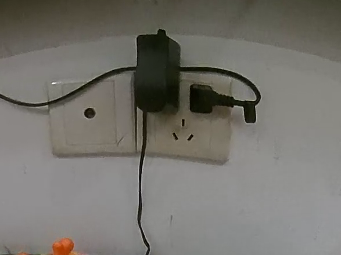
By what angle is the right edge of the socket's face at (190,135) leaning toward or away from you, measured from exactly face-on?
Toward me by 1°
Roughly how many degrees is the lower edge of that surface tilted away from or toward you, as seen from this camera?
Away from me by 4°
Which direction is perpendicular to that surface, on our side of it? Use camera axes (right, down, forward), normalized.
x=-0.07, y=0.05, z=-1.00
